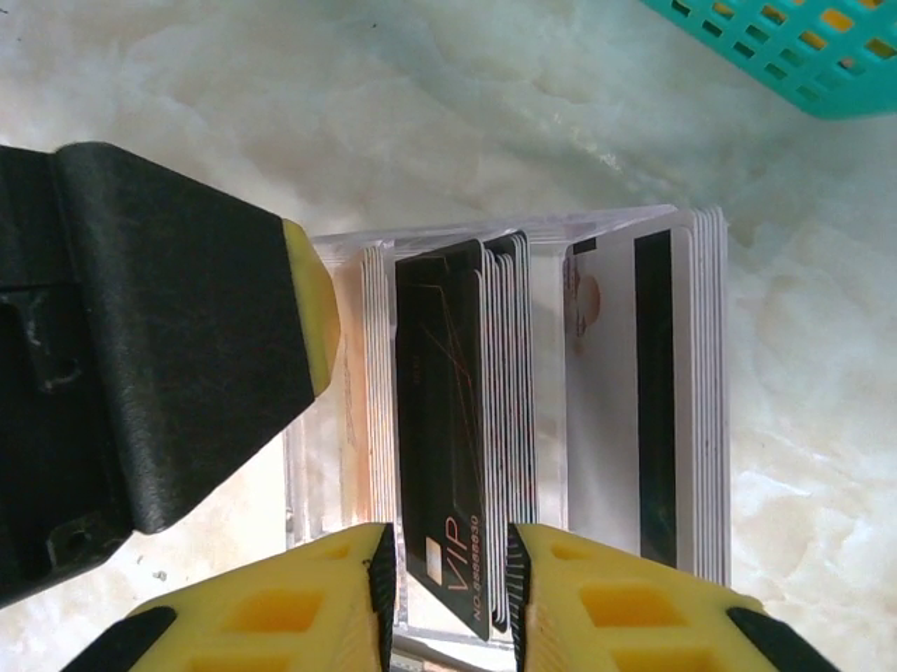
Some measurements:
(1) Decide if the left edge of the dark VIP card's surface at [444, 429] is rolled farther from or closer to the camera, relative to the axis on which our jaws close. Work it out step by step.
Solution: Normal (right, down, forward): (-0.75, 0.09, -0.65)
Line between the fingertips: (1.00, 0.00, 0.00)
Result: Farther from the camera.
